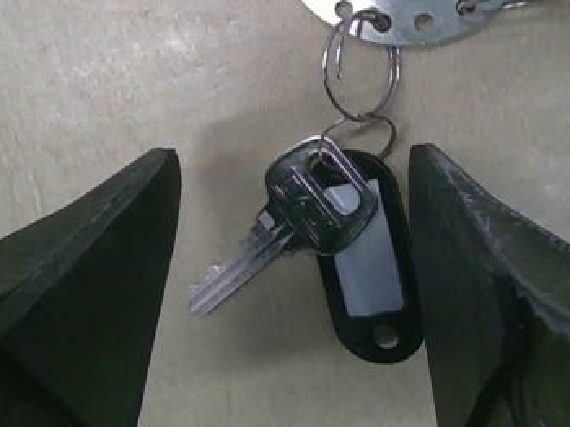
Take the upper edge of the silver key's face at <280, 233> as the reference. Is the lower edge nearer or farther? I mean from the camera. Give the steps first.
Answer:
Normal (right, down, forward): (-0.29, 0.31, -0.91)
Result: farther
